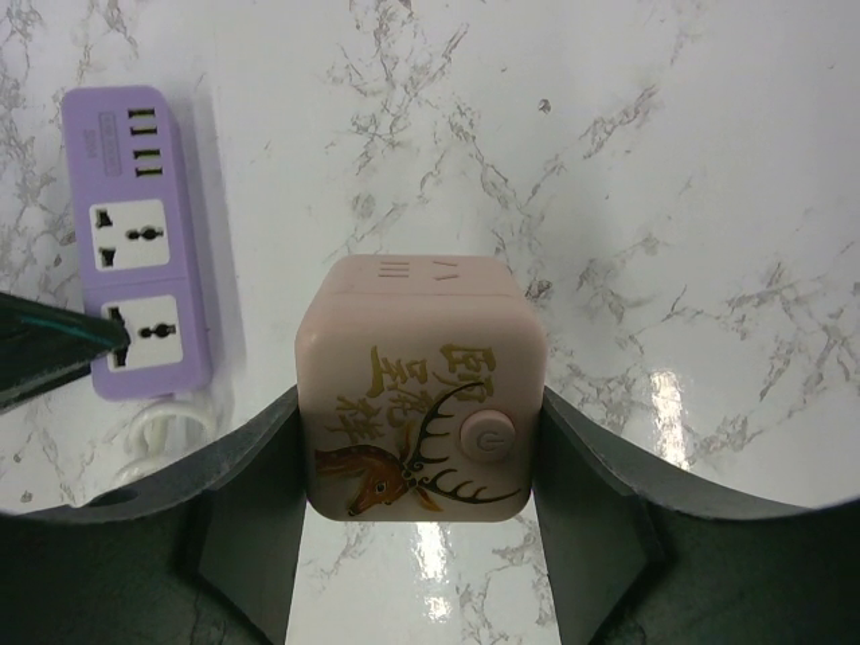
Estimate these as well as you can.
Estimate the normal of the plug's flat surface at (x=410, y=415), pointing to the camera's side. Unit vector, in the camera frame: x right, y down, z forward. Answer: [0.00, 0.25, -0.97]
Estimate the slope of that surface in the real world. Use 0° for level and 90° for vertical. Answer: 24°
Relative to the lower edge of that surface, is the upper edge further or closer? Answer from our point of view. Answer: Closer
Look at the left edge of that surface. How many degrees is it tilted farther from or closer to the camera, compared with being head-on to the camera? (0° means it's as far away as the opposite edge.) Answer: 2° farther from the camera
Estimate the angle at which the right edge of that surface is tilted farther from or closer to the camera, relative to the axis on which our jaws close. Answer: 1° closer to the camera
